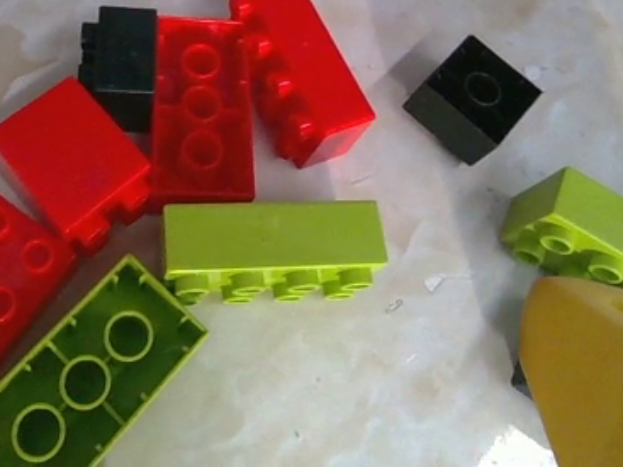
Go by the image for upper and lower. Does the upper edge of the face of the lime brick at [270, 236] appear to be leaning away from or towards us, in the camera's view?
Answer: Away.
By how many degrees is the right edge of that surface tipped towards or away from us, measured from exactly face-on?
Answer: 14° away.
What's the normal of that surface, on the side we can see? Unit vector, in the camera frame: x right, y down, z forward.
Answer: x=0.29, y=-0.27, z=-0.92
